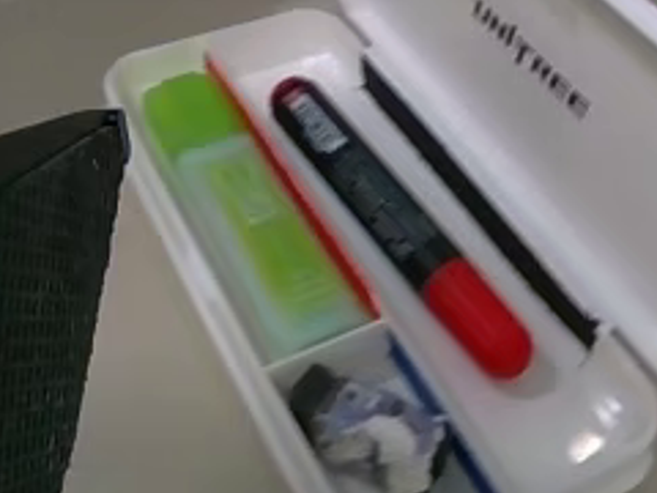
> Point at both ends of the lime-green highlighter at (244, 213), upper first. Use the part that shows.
(168, 78) and (320, 351)
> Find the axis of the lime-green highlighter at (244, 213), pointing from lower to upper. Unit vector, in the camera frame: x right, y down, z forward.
[-0.43, -0.68, 0.59]
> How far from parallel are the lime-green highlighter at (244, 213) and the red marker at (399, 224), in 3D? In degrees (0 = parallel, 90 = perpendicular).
6°
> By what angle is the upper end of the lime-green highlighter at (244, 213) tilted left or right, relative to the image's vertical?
left by 29°
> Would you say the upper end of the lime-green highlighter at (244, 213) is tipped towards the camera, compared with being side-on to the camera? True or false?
false
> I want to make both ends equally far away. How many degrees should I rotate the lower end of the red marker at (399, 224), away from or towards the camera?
turn it away from the camera by 33°
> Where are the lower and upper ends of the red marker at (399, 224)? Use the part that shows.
(523, 370) and (280, 83)
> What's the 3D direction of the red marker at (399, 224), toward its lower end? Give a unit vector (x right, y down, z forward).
[0.51, 0.66, -0.55]
